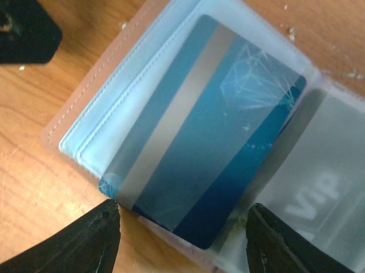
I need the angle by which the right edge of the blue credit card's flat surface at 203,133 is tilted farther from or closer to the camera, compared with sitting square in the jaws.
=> Farther from the camera by 3°.
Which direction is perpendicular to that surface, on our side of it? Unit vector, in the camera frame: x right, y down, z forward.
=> x=0.03, y=0.00, z=-1.00
